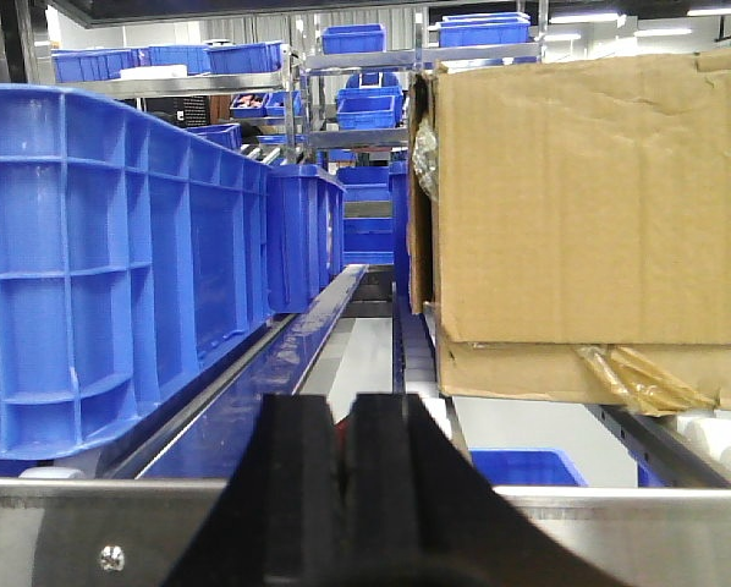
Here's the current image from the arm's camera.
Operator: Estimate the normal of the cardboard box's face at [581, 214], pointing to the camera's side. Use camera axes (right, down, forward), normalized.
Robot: [-0.16, 0.10, -0.98]
